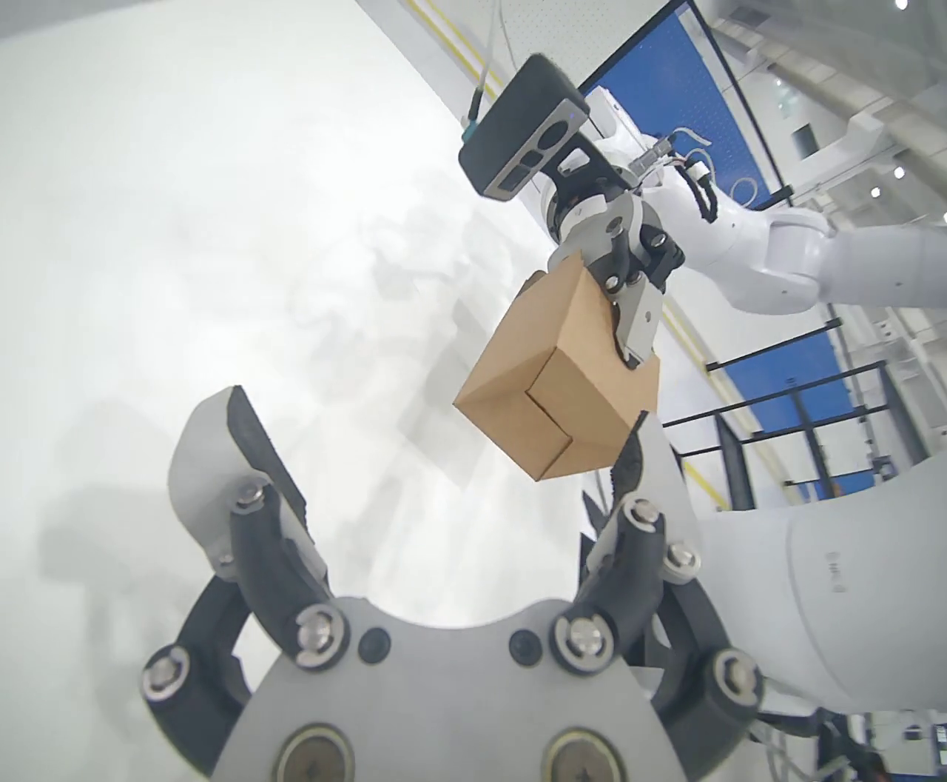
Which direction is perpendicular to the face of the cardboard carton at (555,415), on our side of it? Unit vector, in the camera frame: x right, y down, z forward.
[-0.39, 0.58, -0.71]
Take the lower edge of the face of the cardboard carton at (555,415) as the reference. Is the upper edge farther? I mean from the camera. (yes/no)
no
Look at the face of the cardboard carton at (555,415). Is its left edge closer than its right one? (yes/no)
no
